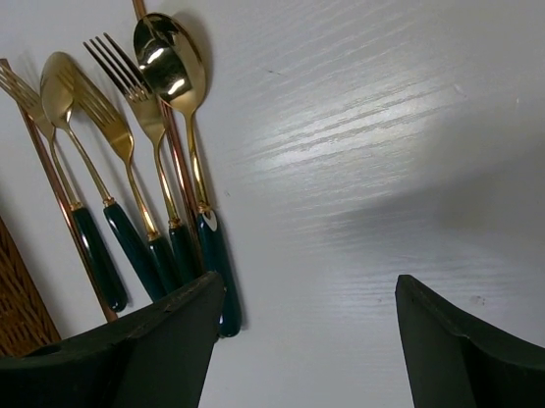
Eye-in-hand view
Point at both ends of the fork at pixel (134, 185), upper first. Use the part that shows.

(86, 64) and (176, 289)

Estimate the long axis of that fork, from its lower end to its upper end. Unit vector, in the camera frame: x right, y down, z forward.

x=-0.32, y=-0.95, z=-0.07

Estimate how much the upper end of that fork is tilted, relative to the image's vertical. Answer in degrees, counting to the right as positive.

-22

